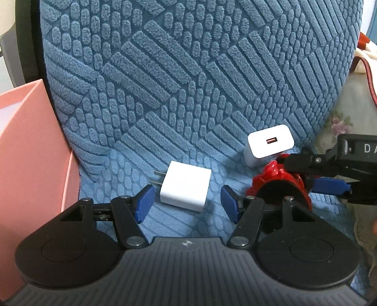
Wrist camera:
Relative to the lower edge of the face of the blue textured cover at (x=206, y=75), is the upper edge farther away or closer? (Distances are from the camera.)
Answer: closer
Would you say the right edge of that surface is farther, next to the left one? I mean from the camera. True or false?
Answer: true
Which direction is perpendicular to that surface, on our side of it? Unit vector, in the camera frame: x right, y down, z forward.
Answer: x=0.19, y=0.67, z=-0.71
